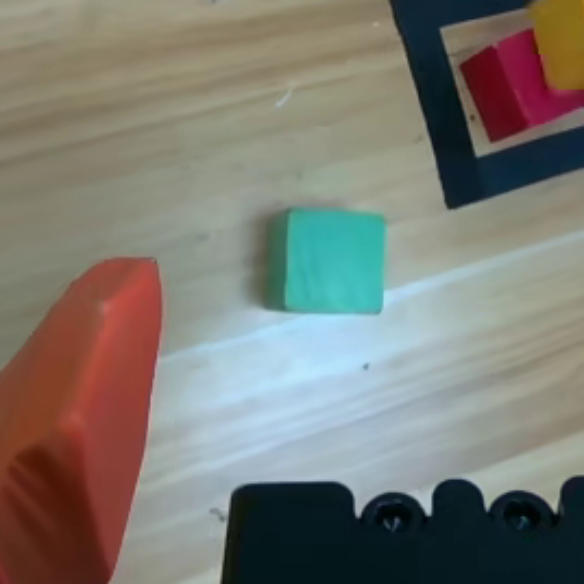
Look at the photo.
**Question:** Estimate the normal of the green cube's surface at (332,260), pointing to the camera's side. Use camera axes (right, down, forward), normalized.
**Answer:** x=0.20, y=0.00, z=-0.98

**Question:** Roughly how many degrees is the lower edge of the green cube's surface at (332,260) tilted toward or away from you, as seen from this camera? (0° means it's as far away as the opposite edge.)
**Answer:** 2 degrees toward me.

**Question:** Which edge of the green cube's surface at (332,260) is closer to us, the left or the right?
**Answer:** The left edge.

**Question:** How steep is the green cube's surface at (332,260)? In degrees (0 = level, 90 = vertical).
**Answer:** 1 degree.

